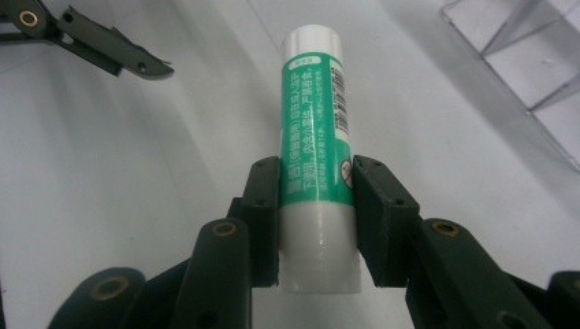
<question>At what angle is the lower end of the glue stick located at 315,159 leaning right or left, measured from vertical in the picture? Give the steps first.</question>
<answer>Ends: lower 317,292; upper 312,25
Result: Right by 1 degree.</answer>
